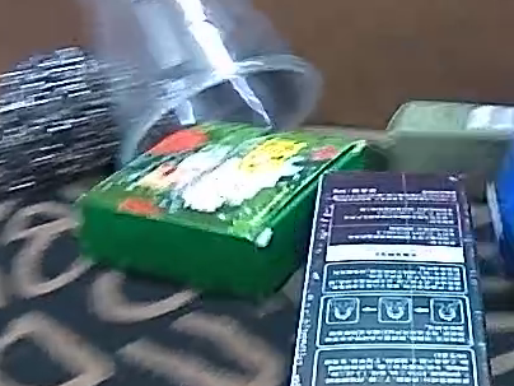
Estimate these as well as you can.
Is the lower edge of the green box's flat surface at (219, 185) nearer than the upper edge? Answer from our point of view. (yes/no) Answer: yes
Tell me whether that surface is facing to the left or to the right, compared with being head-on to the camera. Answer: to the left
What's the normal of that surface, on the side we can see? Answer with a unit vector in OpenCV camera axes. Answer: x=-0.11, y=-0.84, z=-0.54
